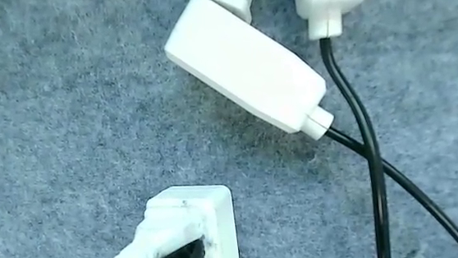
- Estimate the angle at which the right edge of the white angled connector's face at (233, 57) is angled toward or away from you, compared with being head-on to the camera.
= toward by 3°
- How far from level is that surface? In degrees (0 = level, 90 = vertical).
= 11°
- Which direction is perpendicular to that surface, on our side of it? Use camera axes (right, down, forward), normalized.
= (-0.05, -0.05, -1.00)
